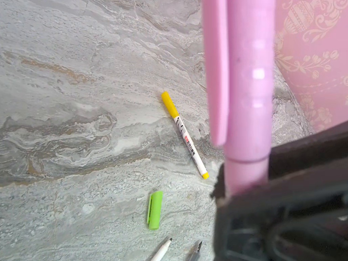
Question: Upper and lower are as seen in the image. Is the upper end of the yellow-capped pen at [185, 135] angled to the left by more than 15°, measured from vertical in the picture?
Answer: Yes

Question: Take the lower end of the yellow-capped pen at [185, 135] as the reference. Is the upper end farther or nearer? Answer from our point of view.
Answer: Farther

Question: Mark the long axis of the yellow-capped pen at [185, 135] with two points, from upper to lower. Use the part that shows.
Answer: [163, 92] and [207, 178]

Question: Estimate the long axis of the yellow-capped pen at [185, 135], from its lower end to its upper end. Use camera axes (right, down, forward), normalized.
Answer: [-0.45, -0.87, 0.21]

